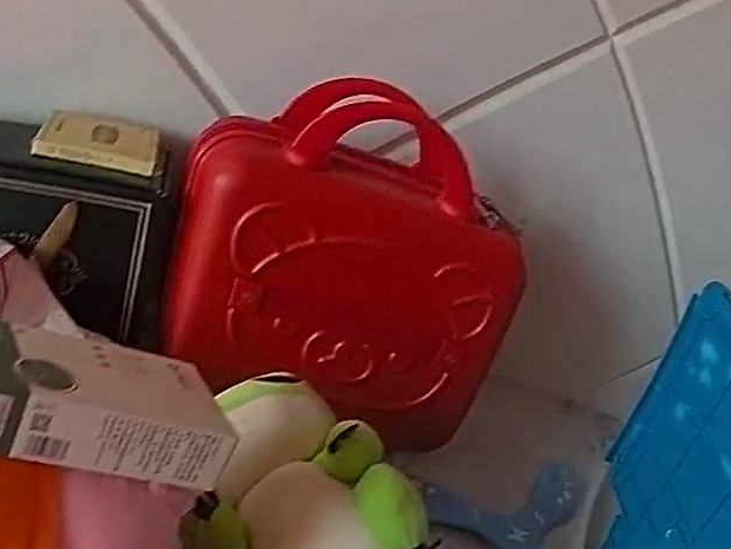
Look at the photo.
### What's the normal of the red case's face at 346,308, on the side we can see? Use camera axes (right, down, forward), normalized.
(0.17, 0.41, -0.89)

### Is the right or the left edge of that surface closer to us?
Left

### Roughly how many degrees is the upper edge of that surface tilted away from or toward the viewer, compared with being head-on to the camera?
Toward by 27°

